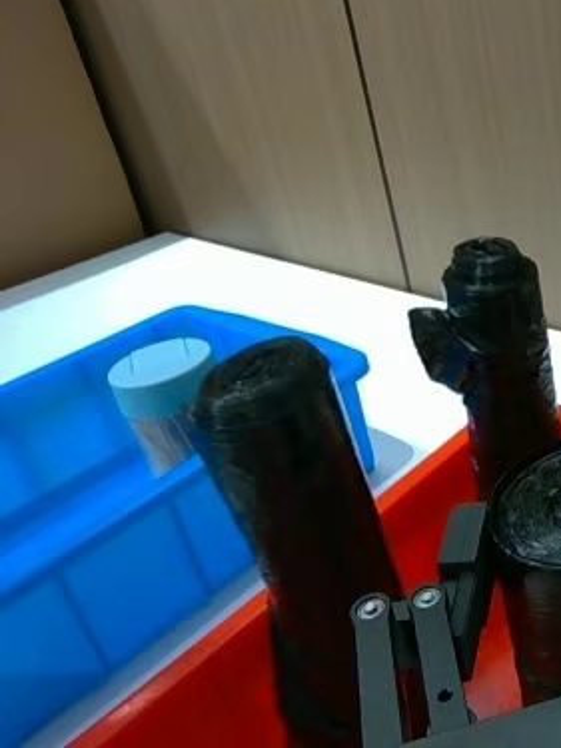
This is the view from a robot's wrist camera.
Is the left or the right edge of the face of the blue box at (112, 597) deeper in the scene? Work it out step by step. Normal (right, down, forward): [0.62, 0.27, -0.73]
Result: right
